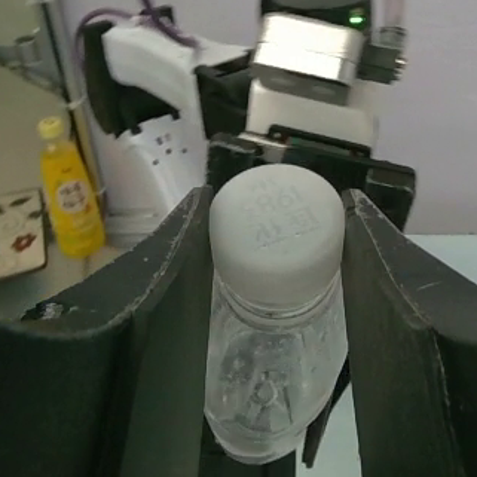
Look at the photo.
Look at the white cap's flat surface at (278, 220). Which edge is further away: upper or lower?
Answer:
the upper edge
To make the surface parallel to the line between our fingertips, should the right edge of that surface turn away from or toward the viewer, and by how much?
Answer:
turn it 2° toward the viewer
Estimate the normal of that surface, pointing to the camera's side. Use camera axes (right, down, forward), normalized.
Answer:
(-0.04, -0.47, -0.88)
